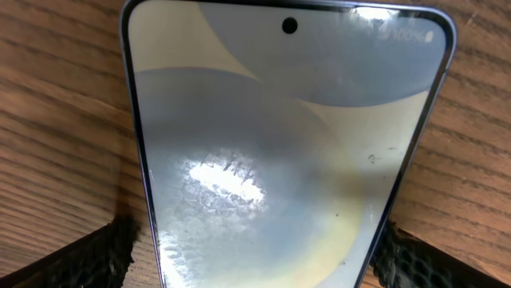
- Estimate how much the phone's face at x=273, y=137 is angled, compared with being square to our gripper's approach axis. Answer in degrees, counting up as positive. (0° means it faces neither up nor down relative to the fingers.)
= -2
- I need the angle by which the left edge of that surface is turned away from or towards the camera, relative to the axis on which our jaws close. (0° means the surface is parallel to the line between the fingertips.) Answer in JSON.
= {"direction": "away", "degrees": 1}
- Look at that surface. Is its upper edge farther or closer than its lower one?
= Closer
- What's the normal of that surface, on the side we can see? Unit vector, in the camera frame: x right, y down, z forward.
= x=-0.03, y=0.47, z=-0.88
